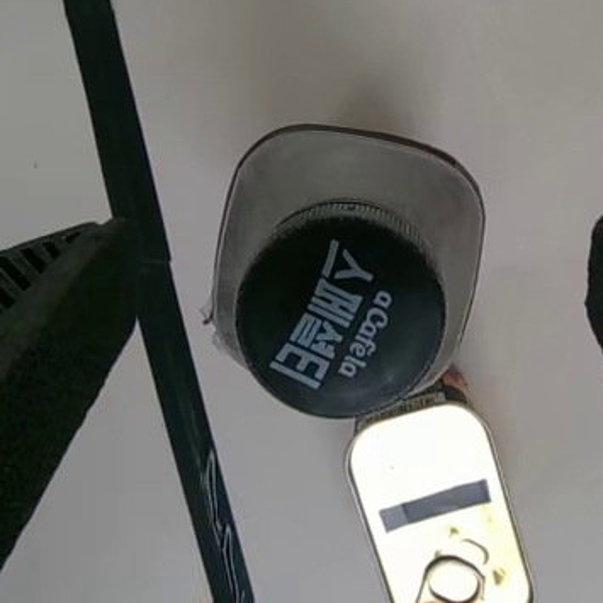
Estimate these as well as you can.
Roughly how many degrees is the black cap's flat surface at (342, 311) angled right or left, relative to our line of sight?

Left by 3°

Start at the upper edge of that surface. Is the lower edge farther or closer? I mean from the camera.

Farther

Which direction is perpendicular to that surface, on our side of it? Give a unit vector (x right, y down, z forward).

x=-0.11, y=0.25, z=-0.96

